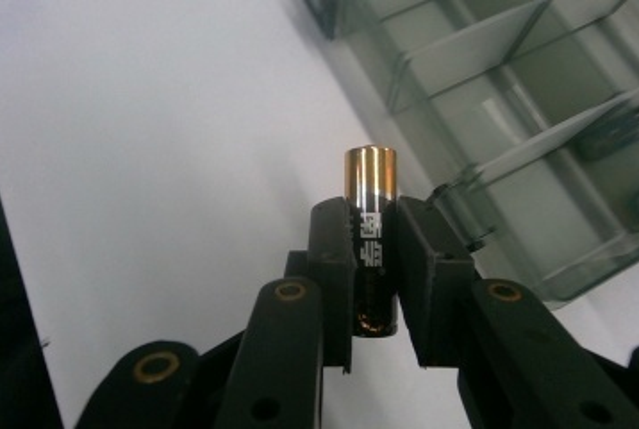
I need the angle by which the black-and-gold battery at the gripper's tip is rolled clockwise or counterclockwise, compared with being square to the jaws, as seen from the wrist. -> CCW by 1°.
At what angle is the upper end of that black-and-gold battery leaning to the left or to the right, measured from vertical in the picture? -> Left by 1°.
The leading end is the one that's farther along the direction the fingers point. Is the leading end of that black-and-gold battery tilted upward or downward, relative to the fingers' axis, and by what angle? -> Up by 71°.
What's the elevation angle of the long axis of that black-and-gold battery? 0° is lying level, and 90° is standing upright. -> 13°.
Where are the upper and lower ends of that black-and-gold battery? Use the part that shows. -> (371,145) and (375,336)
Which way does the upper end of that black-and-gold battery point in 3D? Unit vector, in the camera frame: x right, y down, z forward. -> x=-0.02, y=-1.00, z=0.03
